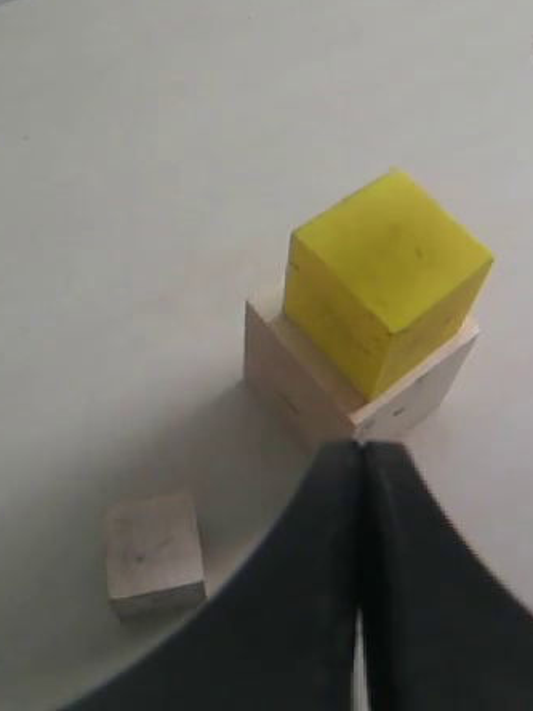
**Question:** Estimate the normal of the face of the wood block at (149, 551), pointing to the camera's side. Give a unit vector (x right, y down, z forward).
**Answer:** [0.02, -0.47, -0.88]

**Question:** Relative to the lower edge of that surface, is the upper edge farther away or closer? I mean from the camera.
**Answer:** farther away

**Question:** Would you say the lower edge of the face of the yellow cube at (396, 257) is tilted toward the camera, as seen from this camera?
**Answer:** yes

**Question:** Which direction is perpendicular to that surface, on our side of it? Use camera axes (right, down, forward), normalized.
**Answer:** [0.01, -0.47, -0.88]

